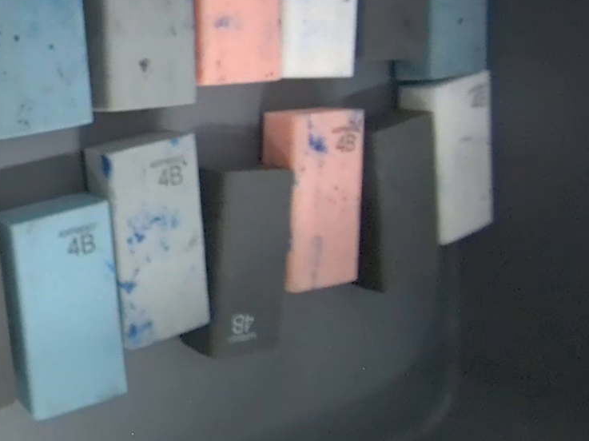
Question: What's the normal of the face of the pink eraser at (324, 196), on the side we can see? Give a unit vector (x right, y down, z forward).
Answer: [0.81, 0.21, -0.55]

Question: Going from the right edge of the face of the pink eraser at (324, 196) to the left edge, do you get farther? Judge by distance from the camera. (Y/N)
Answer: N

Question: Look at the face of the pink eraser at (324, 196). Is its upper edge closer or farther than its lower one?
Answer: closer

